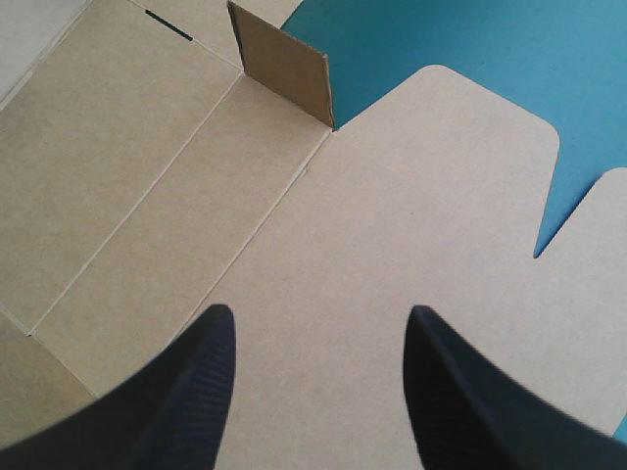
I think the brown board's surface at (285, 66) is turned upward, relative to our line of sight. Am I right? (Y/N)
N
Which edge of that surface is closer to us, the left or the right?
the right edge
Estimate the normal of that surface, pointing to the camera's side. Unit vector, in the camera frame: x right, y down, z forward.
[-0.59, 0.78, -0.23]
